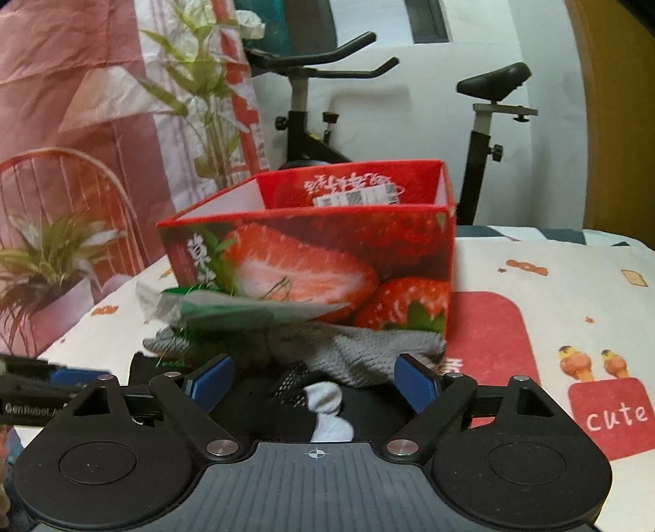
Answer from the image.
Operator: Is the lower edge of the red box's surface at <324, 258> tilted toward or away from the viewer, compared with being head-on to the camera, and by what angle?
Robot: away by 28 deg
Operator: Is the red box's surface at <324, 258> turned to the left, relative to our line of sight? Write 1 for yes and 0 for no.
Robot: 1
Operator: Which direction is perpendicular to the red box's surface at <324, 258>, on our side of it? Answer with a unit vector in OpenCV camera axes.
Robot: (-0.34, 0.47, -0.82)
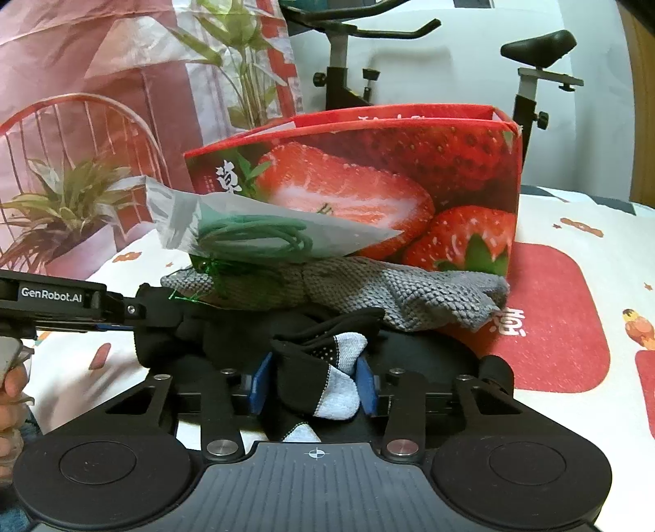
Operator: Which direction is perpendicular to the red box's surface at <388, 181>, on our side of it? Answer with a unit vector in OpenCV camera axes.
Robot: (-0.44, 0.53, -0.72)
